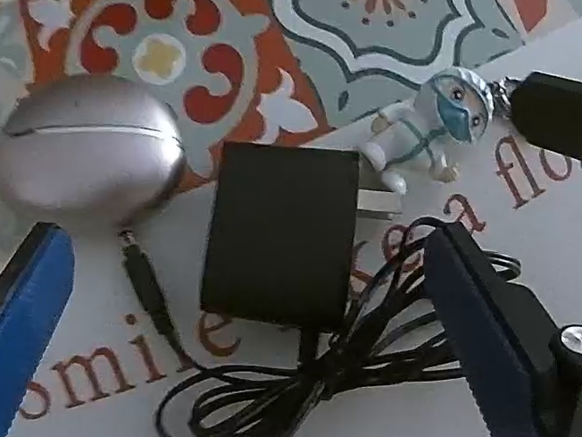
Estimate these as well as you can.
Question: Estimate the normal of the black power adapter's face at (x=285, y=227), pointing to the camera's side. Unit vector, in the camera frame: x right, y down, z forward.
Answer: (0.02, -0.18, -0.98)

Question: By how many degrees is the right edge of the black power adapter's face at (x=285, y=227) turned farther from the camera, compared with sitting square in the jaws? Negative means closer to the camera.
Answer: -4

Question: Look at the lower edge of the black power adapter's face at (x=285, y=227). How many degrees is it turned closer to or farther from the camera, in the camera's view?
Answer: 9° closer to the camera.

